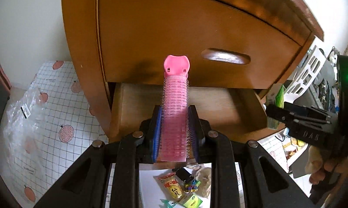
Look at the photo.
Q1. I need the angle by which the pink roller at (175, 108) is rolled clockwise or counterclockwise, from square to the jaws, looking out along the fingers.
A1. CW by 2°

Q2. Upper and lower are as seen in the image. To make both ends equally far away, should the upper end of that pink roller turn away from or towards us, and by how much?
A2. turn it towards us by 13°

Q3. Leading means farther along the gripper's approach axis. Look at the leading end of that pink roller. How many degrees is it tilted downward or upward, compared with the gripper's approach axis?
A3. up by 49°

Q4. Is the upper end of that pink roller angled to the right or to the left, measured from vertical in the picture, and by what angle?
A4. right by 1°

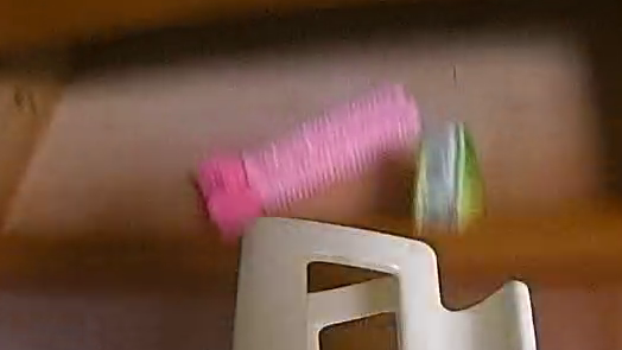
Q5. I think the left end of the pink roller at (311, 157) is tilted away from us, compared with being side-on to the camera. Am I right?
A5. no

